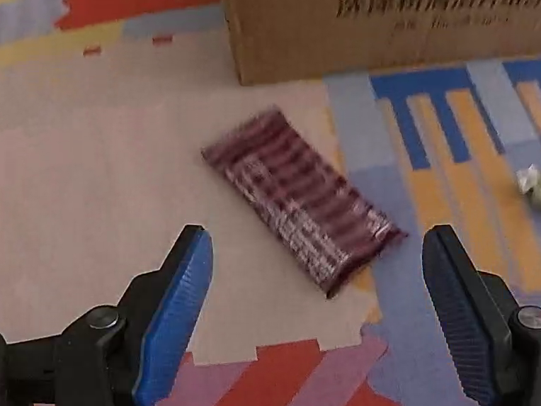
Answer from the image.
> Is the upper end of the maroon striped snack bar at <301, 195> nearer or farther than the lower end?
Farther
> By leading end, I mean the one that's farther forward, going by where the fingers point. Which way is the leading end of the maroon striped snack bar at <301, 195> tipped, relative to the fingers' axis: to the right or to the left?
To the left
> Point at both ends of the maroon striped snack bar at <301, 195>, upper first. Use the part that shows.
<235, 121> and <369, 268>
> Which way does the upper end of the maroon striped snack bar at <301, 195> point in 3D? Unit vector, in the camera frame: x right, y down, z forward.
[-0.59, -0.69, 0.41]
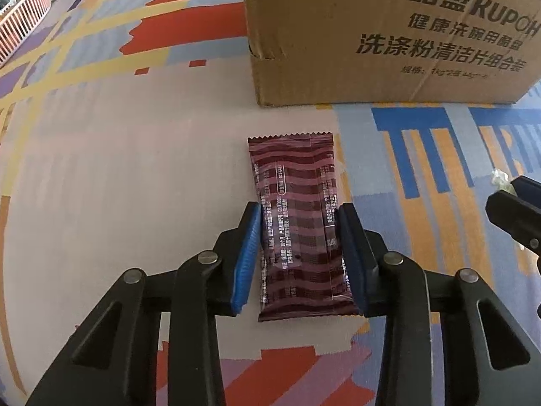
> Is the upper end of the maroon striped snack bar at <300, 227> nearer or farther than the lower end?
Farther
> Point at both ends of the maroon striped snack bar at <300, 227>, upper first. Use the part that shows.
<291, 133> and <309, 321>
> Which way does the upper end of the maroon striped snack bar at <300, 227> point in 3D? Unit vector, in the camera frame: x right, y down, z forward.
[-0.05, -0.96, 0.27]
